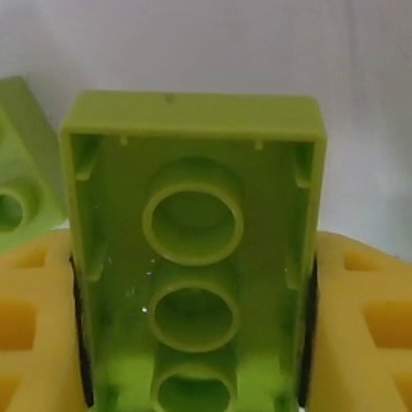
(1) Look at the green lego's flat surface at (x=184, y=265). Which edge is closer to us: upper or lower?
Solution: Upper.
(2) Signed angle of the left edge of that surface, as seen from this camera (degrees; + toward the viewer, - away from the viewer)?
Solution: -5
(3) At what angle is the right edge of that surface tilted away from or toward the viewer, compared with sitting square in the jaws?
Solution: 2 degrees toward.
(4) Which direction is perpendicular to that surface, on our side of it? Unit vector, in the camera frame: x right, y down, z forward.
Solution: (-0.04, 0.54, -0.84)
